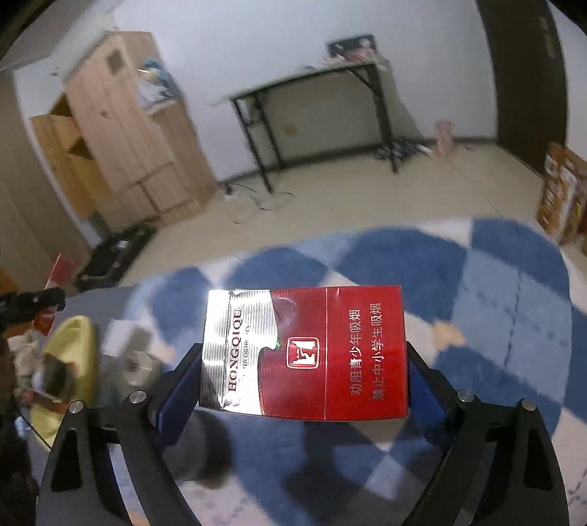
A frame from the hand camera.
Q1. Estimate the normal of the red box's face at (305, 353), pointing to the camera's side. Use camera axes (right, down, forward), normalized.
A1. (-0.18, -0.44, -0.88)

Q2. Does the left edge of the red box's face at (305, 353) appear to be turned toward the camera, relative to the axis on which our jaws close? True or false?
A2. false

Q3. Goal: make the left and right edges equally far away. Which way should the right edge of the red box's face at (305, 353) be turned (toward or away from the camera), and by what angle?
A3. turn it away from the camera by 8°

